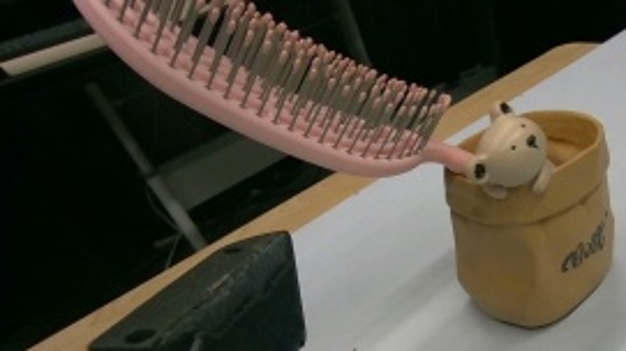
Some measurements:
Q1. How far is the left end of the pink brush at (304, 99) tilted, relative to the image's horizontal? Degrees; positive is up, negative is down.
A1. 18

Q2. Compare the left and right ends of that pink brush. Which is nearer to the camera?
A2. The left end

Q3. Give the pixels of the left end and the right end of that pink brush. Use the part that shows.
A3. (72, 24) and (475, 154)

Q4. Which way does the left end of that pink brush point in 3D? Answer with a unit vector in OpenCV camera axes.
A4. x=-0.93, y=-0.20, z=-0.30

